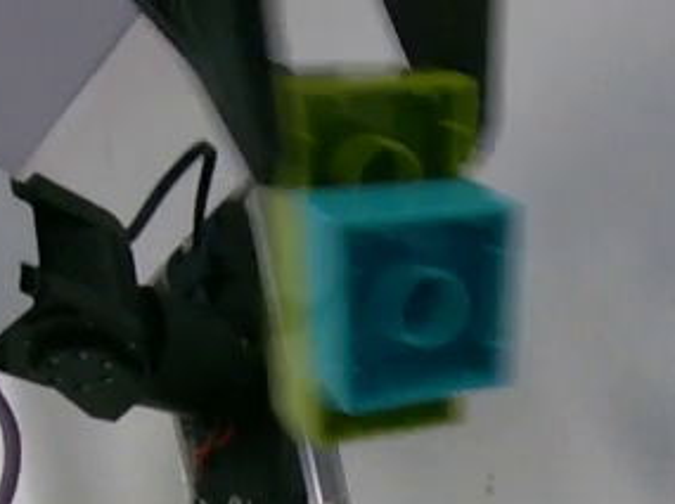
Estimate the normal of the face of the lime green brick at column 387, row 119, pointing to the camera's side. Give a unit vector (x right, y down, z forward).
[0.30, 0.20, -0.93]
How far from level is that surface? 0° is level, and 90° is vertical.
72°.
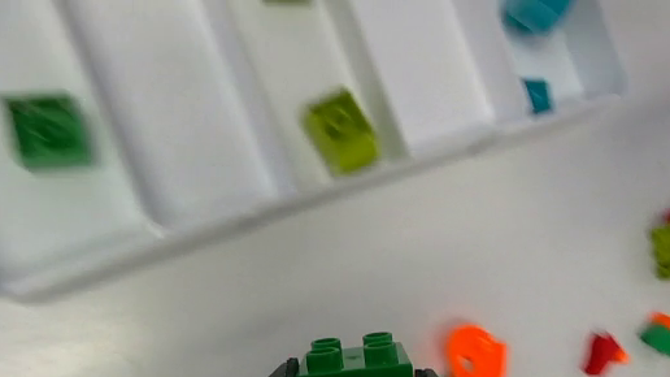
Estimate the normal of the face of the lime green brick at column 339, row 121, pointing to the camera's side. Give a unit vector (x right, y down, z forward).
[0.21, -0.23, -0.95]
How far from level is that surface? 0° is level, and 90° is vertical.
7°.
